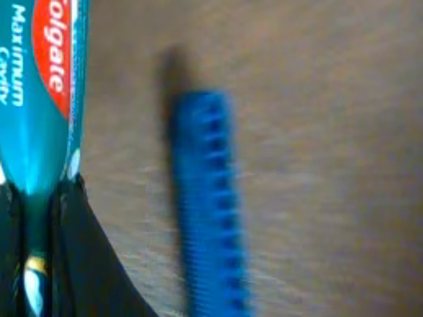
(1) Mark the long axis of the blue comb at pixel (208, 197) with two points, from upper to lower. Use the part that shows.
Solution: (195, 91) and (223, 316)
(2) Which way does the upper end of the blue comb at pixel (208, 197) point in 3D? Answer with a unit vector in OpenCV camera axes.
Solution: x=-0.09, y=-0.98, z=-0.18
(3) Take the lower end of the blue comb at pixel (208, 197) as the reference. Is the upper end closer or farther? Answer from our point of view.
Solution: closer
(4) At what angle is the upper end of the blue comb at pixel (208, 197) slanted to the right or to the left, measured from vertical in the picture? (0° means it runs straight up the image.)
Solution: 7° left
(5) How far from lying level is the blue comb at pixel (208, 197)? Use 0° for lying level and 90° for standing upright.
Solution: 5°
